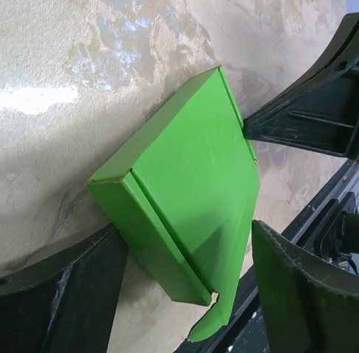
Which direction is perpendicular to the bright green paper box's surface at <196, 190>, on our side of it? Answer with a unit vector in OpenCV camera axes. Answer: (0.80, -0.17, -0.58)
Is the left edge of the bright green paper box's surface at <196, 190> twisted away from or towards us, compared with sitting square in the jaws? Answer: Towards us
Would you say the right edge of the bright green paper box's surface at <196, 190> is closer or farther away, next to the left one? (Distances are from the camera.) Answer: Farther away
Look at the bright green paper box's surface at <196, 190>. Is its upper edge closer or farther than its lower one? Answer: Farther
